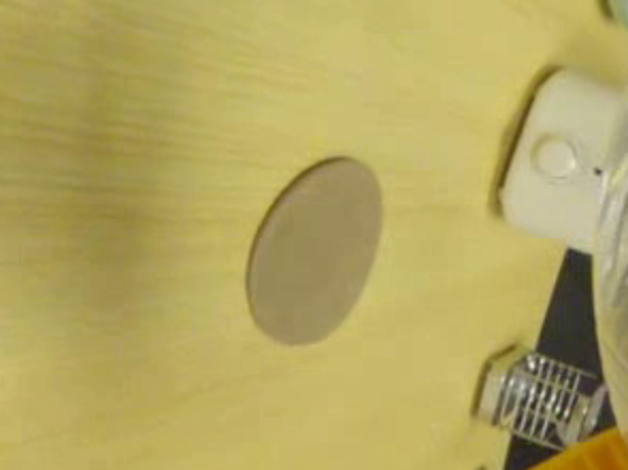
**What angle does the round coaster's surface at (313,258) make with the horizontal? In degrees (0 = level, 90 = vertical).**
0°

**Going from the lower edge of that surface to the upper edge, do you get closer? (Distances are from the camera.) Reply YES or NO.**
YES

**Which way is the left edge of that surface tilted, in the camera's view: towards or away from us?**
Towards

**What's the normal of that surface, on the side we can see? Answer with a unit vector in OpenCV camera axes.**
x=0.73, y=0.29, z=-0.61

